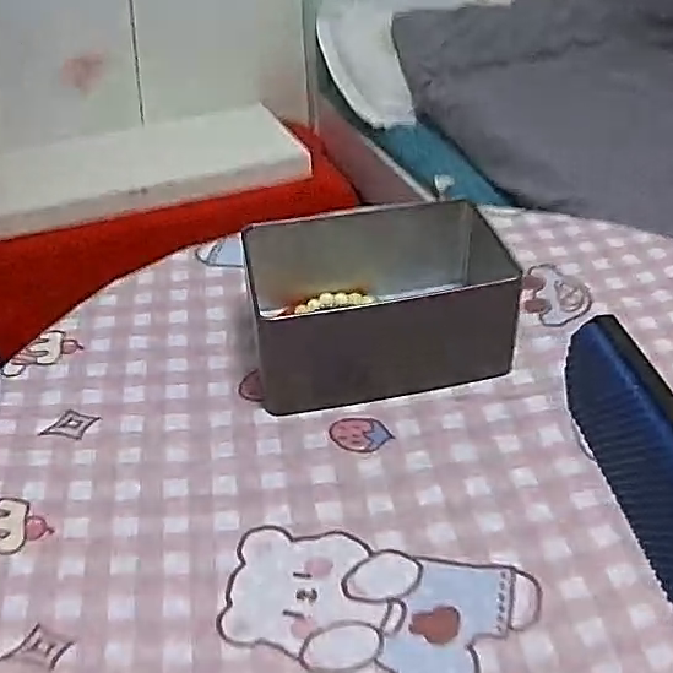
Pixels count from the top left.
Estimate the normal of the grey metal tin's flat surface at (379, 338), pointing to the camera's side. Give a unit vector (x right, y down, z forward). [0.20, 0.60, -0.77]
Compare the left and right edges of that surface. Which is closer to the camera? left
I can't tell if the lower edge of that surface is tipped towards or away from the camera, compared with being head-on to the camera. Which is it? away
